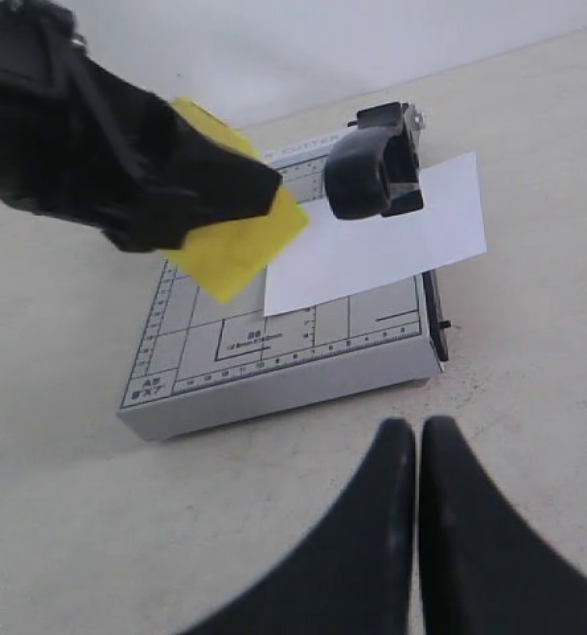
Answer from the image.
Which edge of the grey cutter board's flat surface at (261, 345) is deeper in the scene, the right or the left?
the left edge
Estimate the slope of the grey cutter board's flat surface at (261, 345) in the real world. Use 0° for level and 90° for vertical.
1 degree
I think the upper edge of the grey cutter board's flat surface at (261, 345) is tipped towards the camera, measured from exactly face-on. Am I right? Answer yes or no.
no
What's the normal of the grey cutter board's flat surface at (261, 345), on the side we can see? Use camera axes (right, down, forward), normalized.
(-0.40, -0.65, -0.65)
